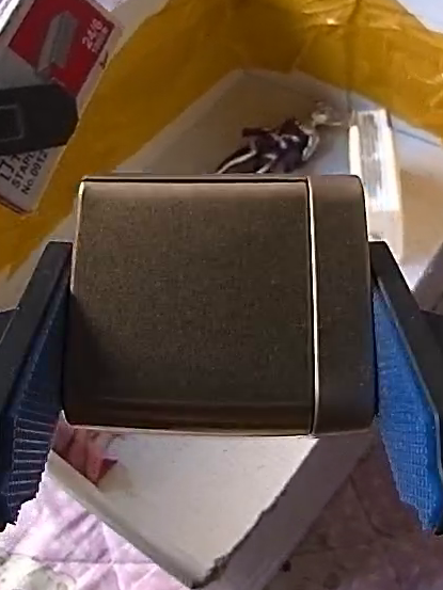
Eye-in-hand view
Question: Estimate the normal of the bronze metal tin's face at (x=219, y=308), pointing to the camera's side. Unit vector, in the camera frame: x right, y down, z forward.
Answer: x=-0.08, y=-0.23, z=-0.97

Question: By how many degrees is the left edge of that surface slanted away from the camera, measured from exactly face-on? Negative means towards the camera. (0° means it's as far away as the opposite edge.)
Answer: 5

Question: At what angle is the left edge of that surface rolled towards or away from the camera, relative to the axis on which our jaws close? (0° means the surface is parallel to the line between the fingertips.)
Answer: away from the camera by 6 deg

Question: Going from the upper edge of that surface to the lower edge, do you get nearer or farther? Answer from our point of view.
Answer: nearer

